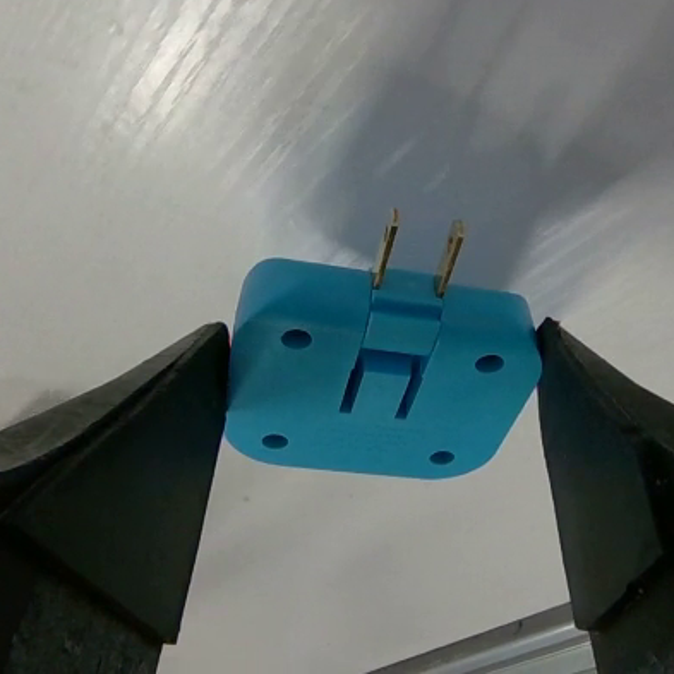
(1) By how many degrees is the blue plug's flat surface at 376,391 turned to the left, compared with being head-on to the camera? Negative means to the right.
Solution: 1
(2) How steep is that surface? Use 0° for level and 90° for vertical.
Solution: 9°
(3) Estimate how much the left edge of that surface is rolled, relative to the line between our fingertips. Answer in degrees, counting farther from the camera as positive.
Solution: -2
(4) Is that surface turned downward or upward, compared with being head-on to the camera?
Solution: Down
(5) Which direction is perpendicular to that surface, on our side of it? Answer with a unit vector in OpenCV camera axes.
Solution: [-0.05, 0.72, -0.69]
